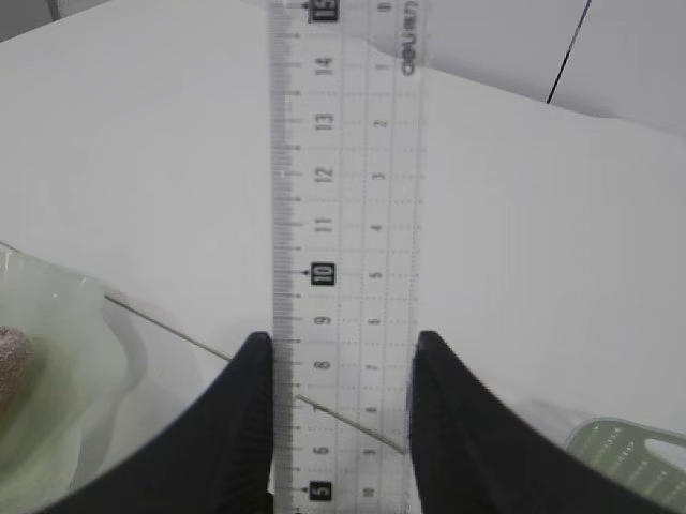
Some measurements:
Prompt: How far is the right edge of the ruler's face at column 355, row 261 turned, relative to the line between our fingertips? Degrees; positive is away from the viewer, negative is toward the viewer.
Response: -1

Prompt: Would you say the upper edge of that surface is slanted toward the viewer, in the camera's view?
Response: yes

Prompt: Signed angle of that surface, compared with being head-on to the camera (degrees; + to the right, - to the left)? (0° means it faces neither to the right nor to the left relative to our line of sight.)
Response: 2

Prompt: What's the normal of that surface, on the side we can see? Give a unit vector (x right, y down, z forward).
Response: x=0.01, y=0.22, z=-0.98

